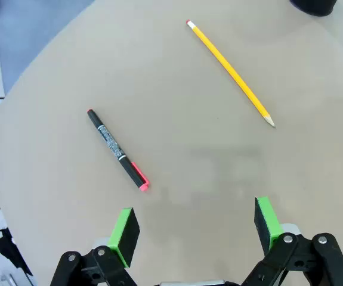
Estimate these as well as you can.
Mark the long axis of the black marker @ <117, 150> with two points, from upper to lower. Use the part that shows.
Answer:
<88, 109> and <147, 188>
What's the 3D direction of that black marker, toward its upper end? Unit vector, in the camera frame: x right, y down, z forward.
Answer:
x=-0.64, y=-0.73, z=0.25
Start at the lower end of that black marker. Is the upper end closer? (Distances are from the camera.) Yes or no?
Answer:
No.
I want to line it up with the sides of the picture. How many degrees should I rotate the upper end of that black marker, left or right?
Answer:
Turn it 37° right.
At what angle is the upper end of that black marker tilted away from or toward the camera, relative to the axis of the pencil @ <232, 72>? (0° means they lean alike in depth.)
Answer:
3° away from the camera.
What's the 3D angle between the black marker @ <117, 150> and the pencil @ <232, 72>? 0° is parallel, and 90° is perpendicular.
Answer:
8°.
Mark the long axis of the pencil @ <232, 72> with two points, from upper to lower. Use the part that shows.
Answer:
<186, 20> and <274, 127>
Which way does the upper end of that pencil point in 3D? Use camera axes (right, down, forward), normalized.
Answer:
x=-0.53, y=-0.82, z=0.23
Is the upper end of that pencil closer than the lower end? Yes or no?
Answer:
No.
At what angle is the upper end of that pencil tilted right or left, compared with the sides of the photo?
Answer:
39° left.
